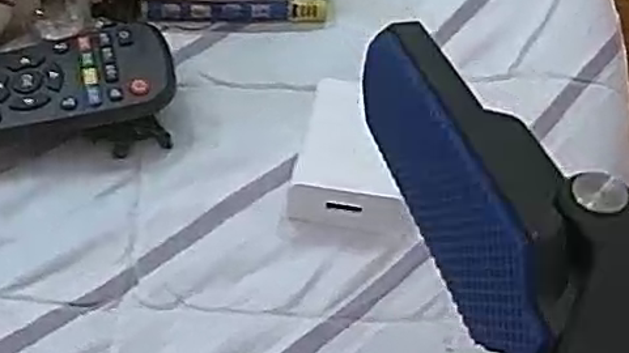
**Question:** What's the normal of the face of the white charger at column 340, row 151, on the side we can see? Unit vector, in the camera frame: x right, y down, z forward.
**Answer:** [0.11, -0.55, -0.83]

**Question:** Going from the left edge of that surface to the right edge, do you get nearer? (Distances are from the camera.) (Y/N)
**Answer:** N

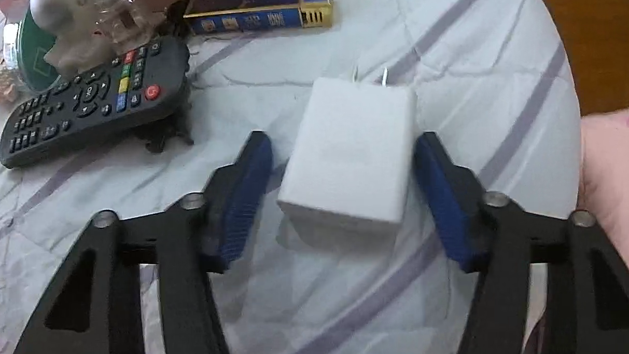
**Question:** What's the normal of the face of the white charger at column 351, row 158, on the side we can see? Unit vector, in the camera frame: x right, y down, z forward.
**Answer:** [-0.09, -0.32, -0.94]

